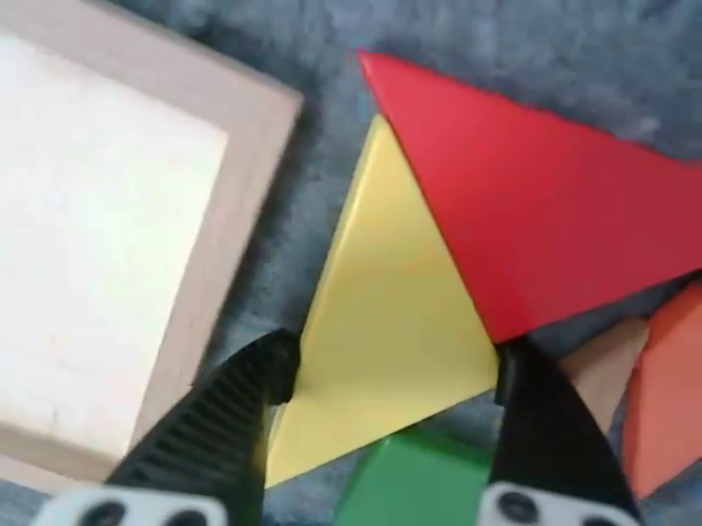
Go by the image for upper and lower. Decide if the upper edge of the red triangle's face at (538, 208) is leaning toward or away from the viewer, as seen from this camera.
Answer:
toward the viewer
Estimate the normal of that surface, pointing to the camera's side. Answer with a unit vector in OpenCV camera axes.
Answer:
[-0.04, 0.42, -0.91]
